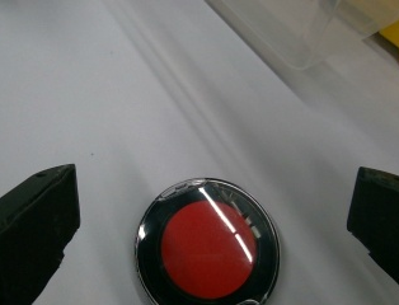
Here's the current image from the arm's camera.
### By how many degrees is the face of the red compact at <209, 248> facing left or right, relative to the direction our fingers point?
2° left

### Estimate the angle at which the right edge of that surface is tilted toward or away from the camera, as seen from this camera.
3° away from the camera

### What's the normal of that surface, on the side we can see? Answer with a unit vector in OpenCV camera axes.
[0.03, -0.41, -0.91]

